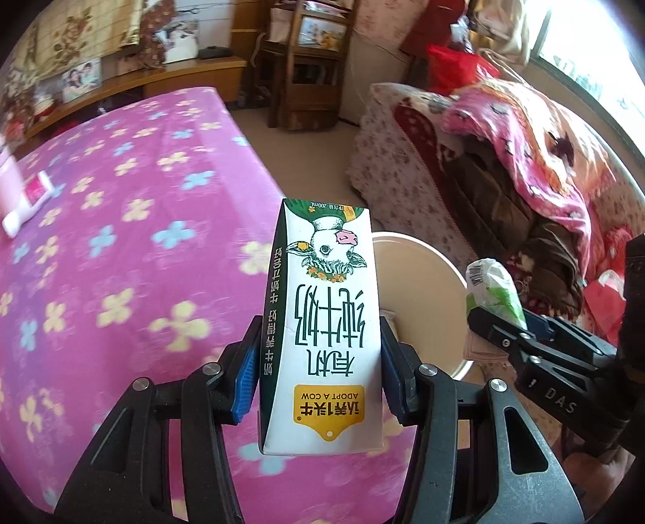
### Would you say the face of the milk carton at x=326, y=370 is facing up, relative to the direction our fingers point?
Yes

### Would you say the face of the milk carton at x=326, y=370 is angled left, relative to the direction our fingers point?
No

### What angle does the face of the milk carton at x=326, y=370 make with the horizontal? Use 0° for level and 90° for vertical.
10°

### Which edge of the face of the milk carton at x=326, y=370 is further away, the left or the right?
The right edge

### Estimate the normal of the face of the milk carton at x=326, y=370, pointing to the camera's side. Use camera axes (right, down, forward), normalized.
x=0.17, y=-0.42, z=-0.89

